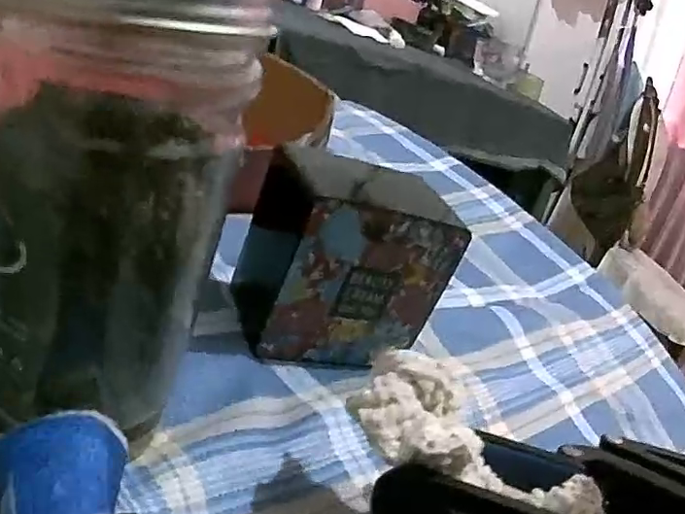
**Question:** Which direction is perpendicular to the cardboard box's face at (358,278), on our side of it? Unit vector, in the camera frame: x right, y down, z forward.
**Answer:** [0.38, 0.56, -0.74]

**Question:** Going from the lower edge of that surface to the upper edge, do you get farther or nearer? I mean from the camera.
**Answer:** Nearer.

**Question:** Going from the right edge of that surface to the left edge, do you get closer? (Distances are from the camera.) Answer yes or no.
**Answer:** Yes.

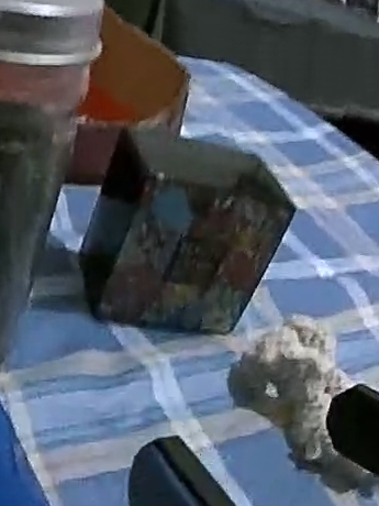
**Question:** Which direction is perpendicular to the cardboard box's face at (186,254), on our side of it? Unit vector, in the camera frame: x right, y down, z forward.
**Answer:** [0.30, 0.59, -0.75]

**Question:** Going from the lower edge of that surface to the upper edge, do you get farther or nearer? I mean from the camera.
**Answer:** Nearer.

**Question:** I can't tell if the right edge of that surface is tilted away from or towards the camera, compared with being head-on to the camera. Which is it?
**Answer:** Away from the camera.

